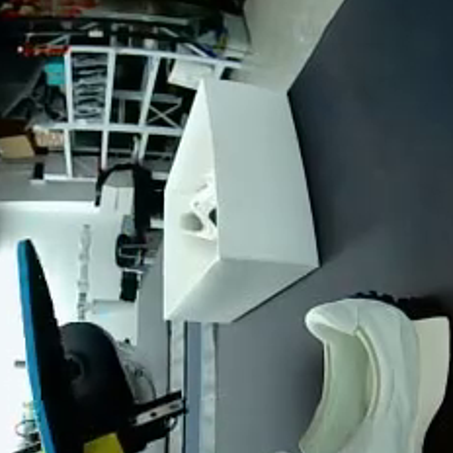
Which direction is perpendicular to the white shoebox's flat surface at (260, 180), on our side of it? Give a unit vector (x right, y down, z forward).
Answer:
x=0.36, y=-0.41, z=-0.83
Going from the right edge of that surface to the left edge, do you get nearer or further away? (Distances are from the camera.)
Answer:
nearer
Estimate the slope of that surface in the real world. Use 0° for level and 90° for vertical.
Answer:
87°
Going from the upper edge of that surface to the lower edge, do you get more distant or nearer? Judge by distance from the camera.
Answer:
nearer
